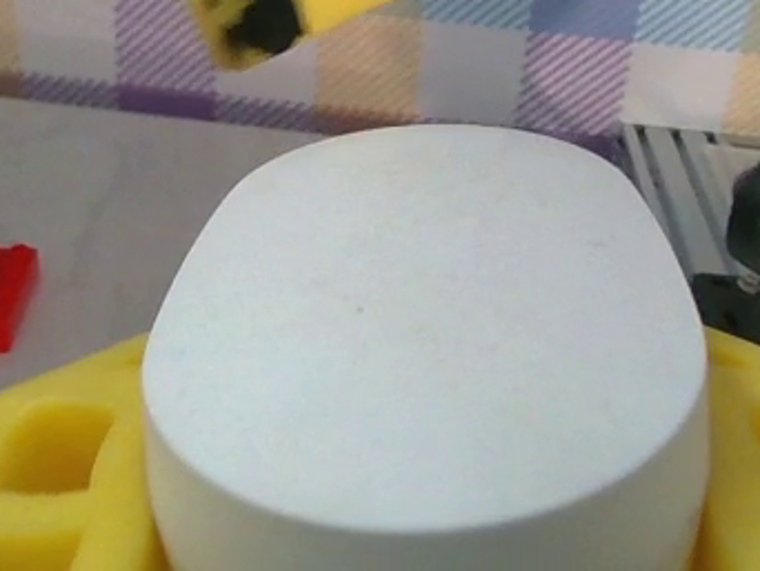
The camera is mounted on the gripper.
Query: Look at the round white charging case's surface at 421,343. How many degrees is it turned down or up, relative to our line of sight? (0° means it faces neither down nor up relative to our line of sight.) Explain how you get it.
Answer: Normal (right, down, forward): (-0.04, -0.81, -0.59)
Result: up by 50 degrees
